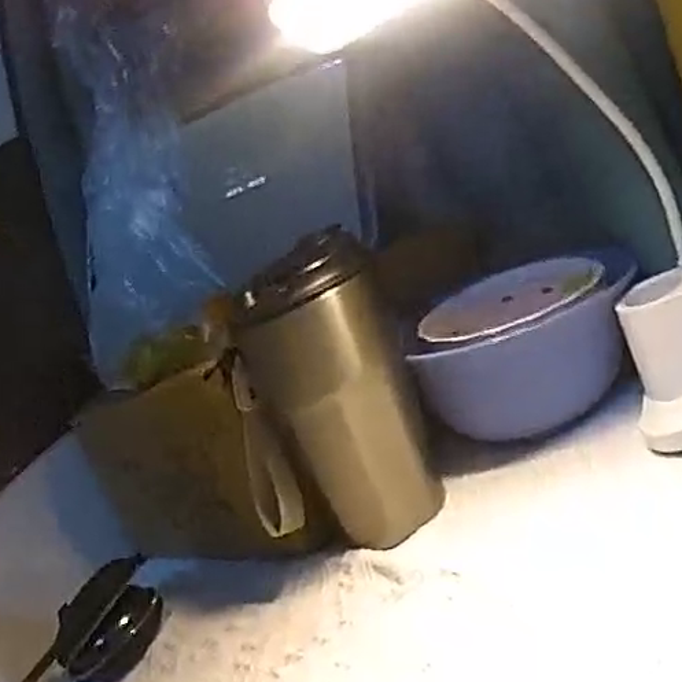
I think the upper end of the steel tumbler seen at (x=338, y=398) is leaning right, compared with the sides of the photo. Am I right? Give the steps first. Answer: Ends: upper (x=278, y=254); lower (x=407, y=539)
Result: No.
